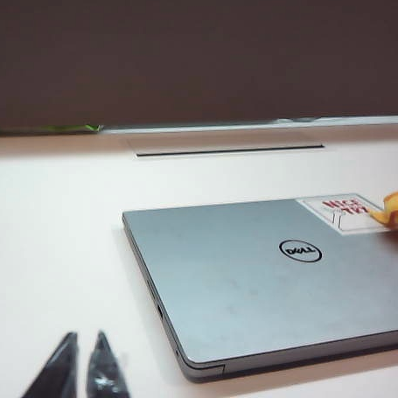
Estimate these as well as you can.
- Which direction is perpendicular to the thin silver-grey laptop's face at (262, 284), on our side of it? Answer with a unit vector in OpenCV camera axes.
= x=0.11, y=-0.89, z=-0.43
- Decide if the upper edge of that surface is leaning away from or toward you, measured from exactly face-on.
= away
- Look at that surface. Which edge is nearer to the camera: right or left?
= left
